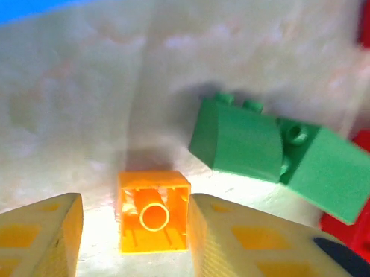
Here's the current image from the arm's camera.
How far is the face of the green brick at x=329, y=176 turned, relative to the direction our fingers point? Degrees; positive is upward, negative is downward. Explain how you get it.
Normal (right, down, forward): x=0.29, y=0.20, z=-0.93
Fingers: x=-0.13, y=-0.60, z=0.79
Result: 25
